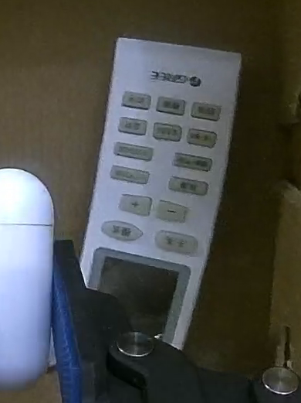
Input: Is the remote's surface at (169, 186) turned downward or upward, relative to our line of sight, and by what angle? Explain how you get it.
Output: Normal (right, down, forward): x=-0.15, y=0.13, z=-0.98
Result: downward by 6 degrees
